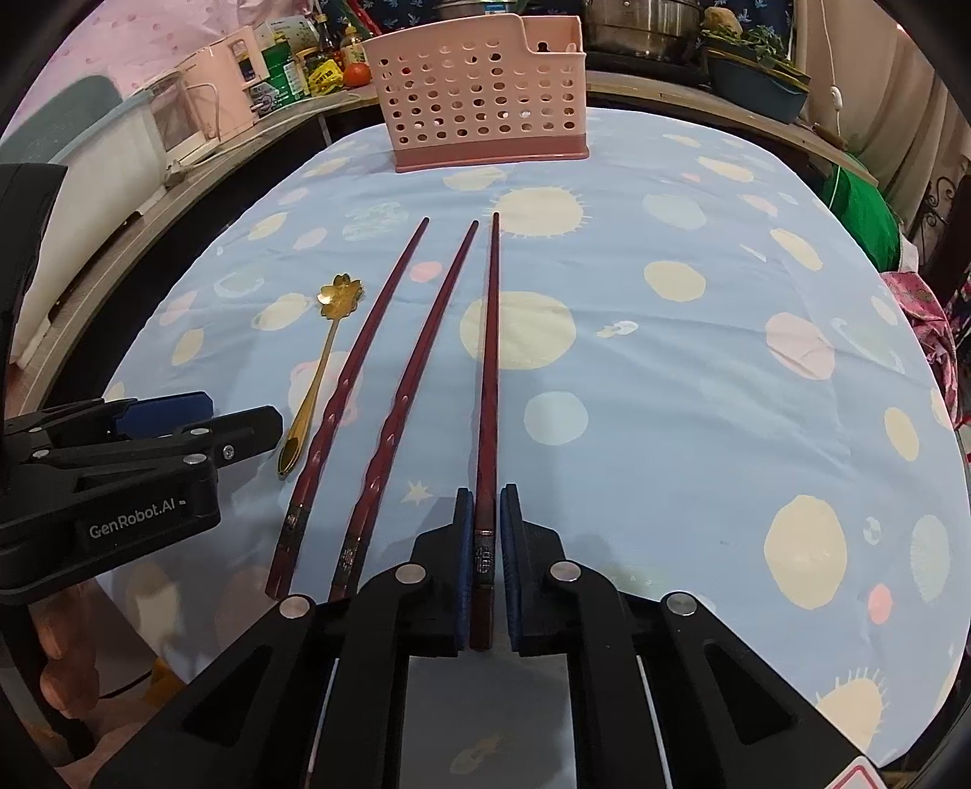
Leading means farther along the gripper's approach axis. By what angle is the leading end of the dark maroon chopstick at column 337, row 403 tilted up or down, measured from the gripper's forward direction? 44° up
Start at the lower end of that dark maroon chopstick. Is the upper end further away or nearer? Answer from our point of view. further away
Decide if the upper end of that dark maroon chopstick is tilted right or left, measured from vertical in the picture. right
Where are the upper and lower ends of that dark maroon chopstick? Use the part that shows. column 427, row 217 and column 274, row 599
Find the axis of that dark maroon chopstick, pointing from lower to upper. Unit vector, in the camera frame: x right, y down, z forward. x=0.16, y=-0.82, z=0.54
